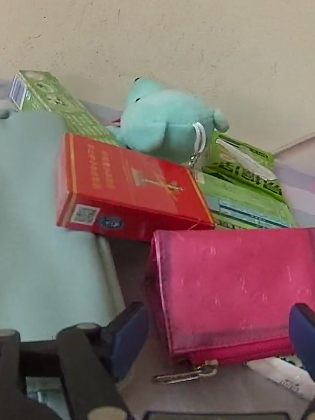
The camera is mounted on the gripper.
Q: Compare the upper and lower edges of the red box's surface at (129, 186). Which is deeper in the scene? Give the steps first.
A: Normal (right, down, forward): x=0.44, y=-0.72, z=-0.53
Result: upper
